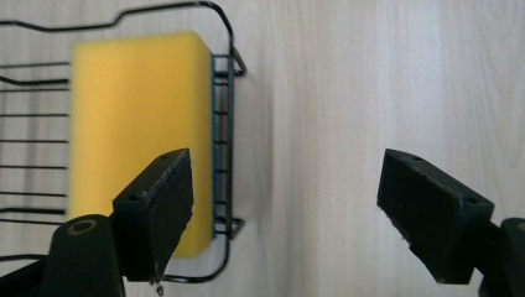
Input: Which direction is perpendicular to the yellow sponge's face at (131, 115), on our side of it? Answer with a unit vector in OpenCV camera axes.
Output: (-0.11, -0.04, -0.99)
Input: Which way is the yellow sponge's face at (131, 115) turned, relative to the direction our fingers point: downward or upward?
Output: Up.
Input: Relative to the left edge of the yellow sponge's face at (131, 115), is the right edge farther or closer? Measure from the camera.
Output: Closer.
